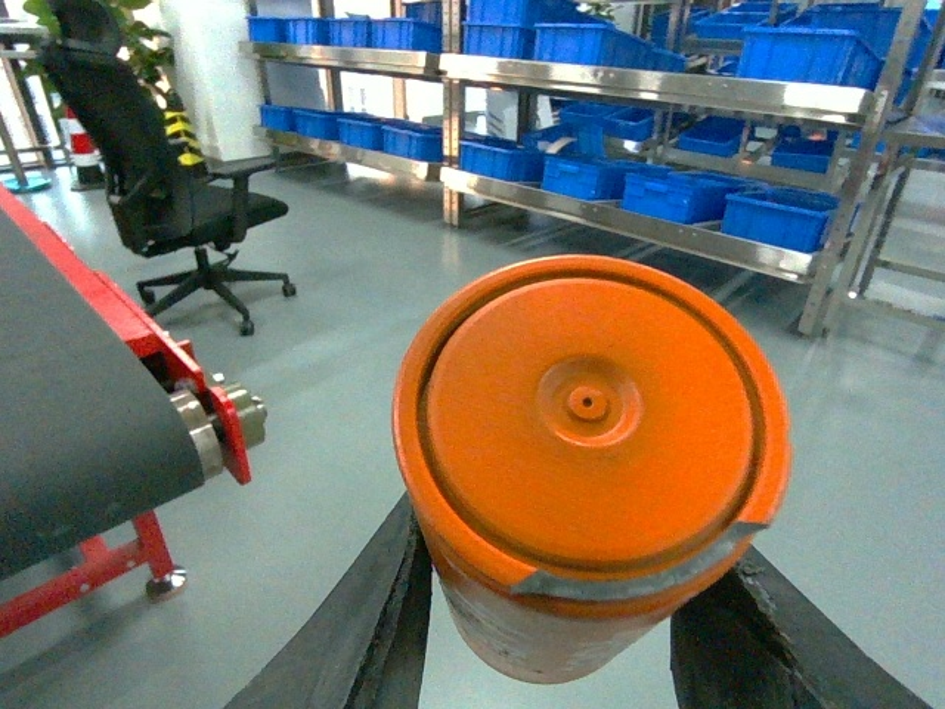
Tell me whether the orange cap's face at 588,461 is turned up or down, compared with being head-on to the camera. up
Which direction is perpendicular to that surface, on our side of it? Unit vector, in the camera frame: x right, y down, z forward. [-0.02, -0.34, -0.94]
